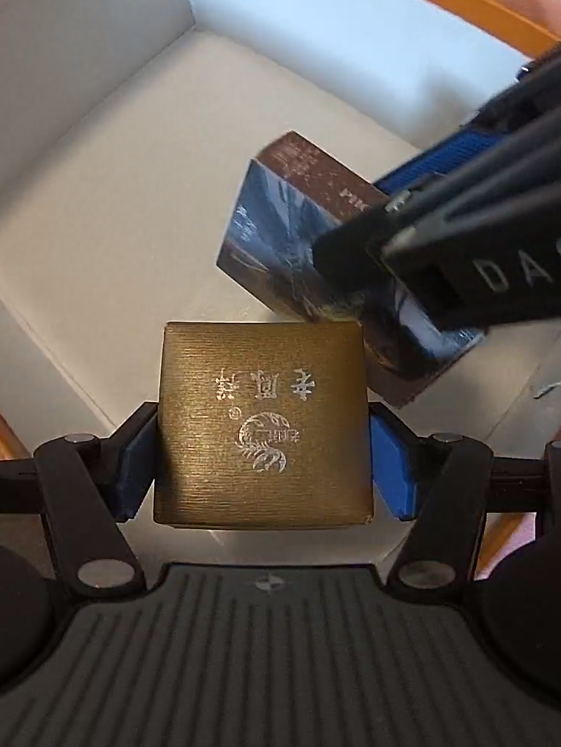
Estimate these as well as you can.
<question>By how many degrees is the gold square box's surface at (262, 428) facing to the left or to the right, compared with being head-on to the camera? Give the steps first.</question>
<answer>Normal (right, down, forward): (-0.05, -0.26, -0.97)
Result: left by 5 degrees</answer>
